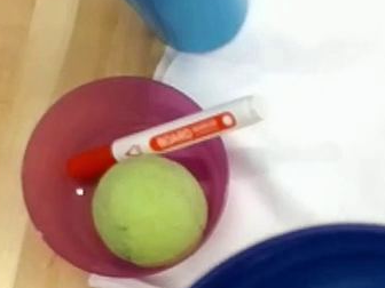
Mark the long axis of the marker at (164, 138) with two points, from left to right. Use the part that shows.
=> (66, 169) and (257, 108)
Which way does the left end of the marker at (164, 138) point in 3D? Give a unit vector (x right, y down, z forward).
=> [-0.77, 0.27, 0.58]
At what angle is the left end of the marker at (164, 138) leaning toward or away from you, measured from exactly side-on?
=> 38° away
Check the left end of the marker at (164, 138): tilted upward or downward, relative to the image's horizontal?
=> down
